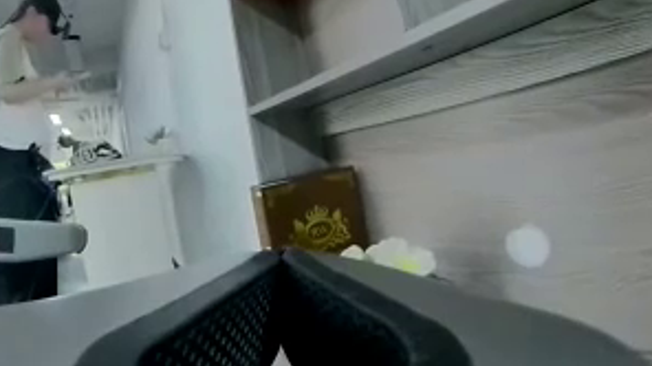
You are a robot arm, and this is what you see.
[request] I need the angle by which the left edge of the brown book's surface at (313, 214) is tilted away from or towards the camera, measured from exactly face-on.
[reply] towards the camera by 27°
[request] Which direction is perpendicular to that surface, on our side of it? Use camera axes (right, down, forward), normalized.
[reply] x=0.48, y=0.01, z=-0.88
